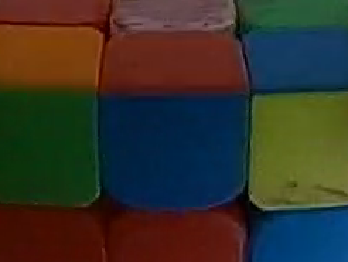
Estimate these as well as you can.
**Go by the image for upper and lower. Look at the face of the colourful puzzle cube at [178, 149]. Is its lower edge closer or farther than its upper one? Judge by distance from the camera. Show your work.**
Normal (right, down, forward): [0.02, 0.49, -0.87]
Result: Farther

